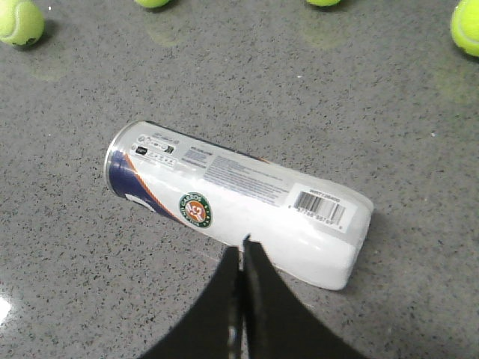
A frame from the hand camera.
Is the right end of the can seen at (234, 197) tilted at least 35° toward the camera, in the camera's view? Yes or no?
no
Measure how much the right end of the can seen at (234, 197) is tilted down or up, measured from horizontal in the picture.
22° down
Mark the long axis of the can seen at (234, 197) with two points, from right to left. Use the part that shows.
(361, 248) and (109, 147)
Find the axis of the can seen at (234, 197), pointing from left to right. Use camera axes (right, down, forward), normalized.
[0.88, 0.33, -0.35]
